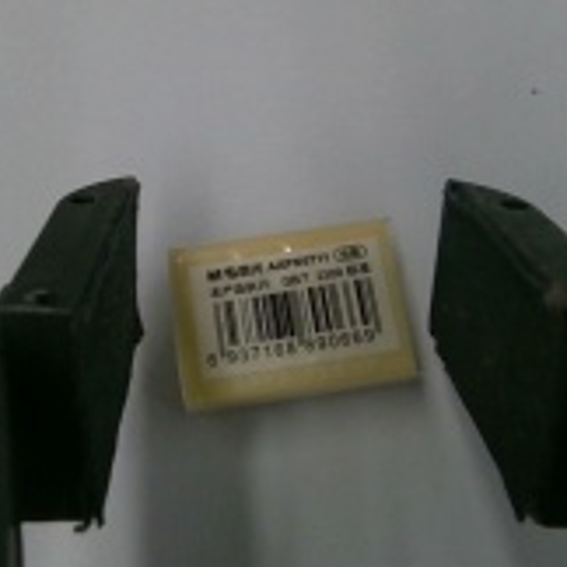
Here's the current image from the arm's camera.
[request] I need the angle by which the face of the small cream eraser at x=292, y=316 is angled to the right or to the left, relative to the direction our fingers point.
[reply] 6° to the left
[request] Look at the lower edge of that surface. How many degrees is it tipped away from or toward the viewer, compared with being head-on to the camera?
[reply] 8° toward the viewer
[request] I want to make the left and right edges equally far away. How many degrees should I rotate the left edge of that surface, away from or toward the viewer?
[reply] Turn it 2° away from the viewer
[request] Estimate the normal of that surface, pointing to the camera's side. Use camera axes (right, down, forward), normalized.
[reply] [0.01, -0.18, -0.98]
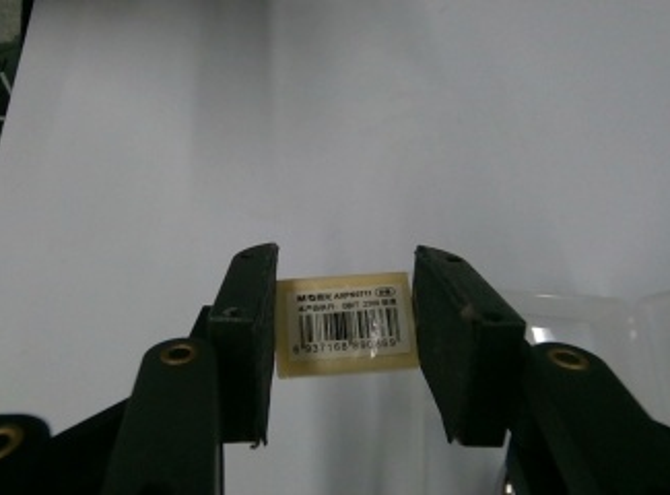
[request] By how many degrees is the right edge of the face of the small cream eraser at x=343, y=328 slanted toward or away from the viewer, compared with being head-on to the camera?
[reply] 6° away from the viewer
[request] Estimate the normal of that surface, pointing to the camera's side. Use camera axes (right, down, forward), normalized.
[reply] [0.08, -0.15, -0.98]
